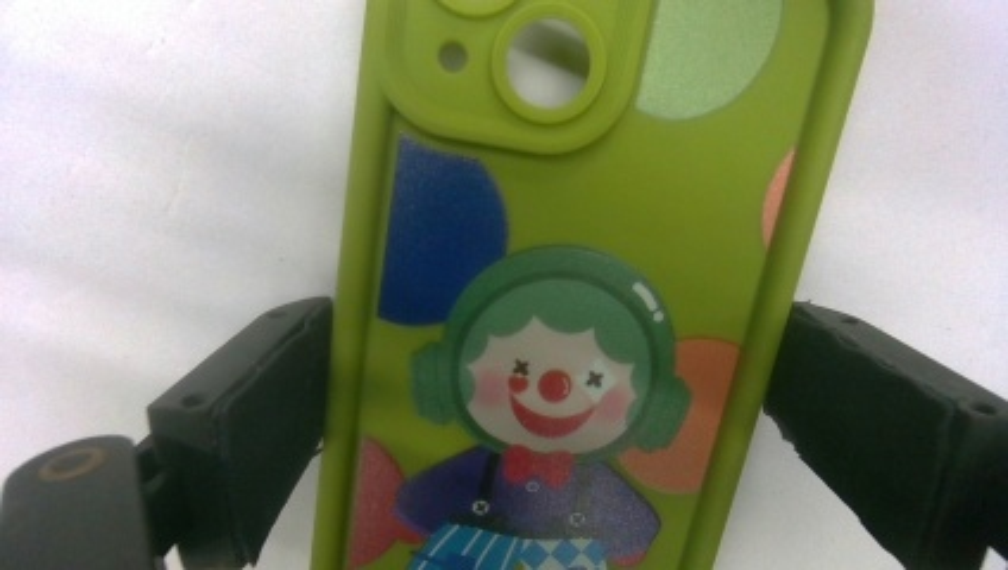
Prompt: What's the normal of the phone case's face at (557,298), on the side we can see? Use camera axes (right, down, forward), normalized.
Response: [0.03, 0.22, -0.98]

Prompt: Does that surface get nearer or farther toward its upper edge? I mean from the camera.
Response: Nearer

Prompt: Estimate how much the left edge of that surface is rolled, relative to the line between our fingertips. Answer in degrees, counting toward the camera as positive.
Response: 1

